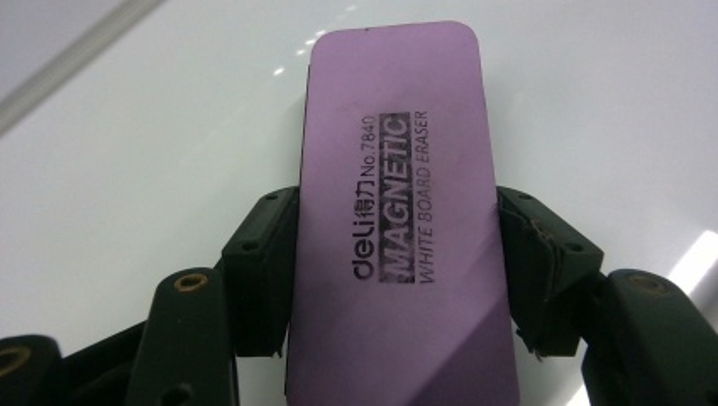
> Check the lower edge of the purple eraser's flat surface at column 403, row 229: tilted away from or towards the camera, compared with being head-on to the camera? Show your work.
Normal (right, down, forward): x=-0.08, y=-0.28, z=-0.95
Result: towards the camera
